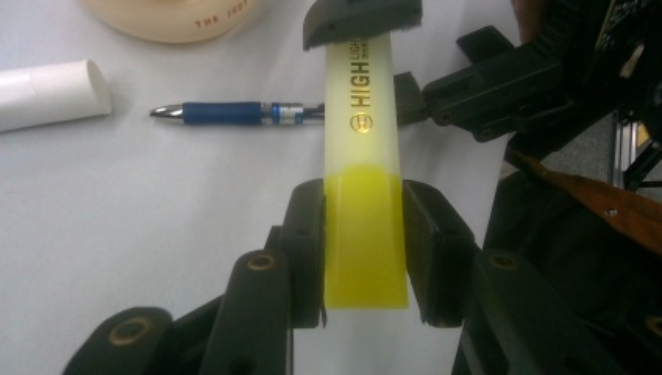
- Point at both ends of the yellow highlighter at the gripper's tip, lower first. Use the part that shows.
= (367, 307) and (358, 37)
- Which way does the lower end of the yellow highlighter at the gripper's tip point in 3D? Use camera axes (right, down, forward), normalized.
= x=0.00, y=0.94, z=-0.33
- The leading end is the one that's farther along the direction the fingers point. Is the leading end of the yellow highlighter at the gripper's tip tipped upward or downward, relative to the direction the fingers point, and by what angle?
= 53° up.
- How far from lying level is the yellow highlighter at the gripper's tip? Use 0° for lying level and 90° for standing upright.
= 2°.
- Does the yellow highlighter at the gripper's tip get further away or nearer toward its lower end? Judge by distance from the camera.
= Nearer.
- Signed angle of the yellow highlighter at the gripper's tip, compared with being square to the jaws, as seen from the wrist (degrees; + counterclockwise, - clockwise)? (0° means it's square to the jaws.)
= 0
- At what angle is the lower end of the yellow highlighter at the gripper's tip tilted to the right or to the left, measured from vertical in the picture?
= 2° right.
